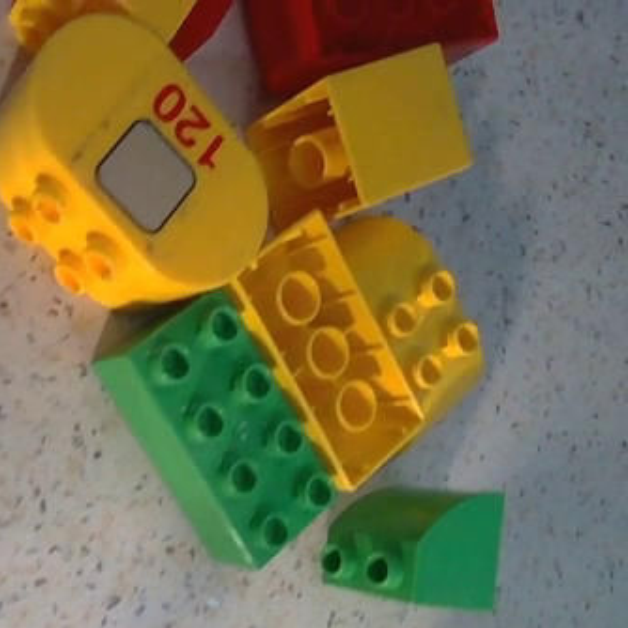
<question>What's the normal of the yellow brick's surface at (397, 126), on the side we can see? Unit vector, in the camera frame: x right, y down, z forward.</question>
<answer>[0.66, -0.12, -0.74]</answer>
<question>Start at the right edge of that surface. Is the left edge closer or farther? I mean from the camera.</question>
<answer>closer</answer>
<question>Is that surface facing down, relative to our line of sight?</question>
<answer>no</answer>
